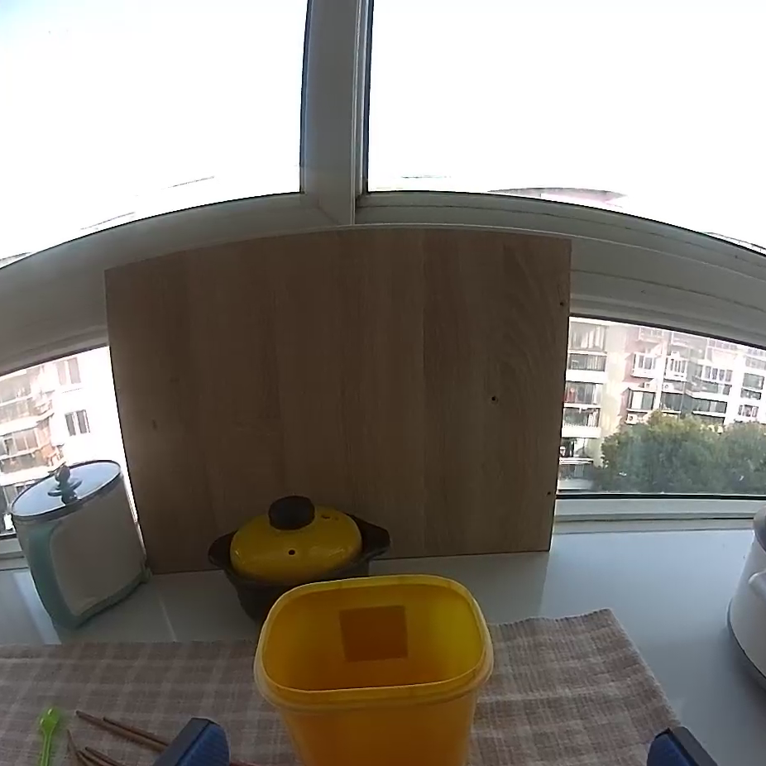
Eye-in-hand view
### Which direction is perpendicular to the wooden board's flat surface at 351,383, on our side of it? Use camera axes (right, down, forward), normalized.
x=0.03, y=0.14, z=-0.99

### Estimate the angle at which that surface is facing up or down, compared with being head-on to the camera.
8° down

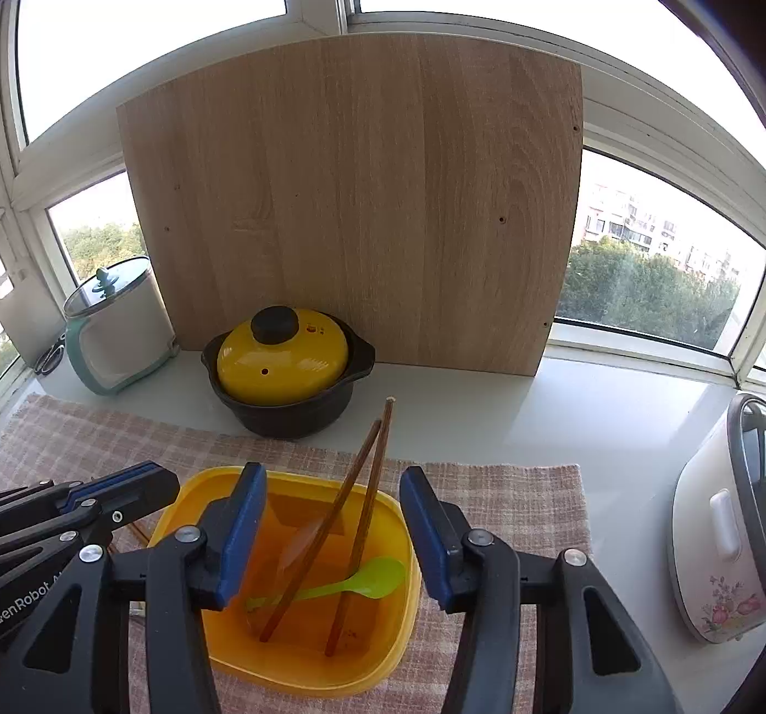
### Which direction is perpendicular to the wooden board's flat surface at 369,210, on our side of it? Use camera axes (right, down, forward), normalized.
x=-0.10, y=0.60, z=-0.80

